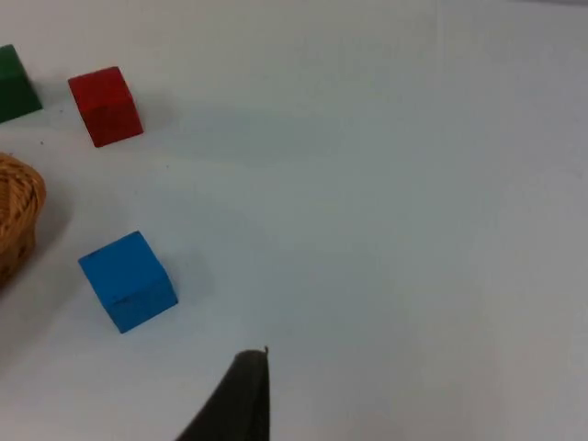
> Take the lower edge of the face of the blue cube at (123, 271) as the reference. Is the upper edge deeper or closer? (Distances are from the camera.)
Deeper.
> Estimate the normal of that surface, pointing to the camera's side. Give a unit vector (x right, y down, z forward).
x=-0.01, y=-0.58, z=-0.82
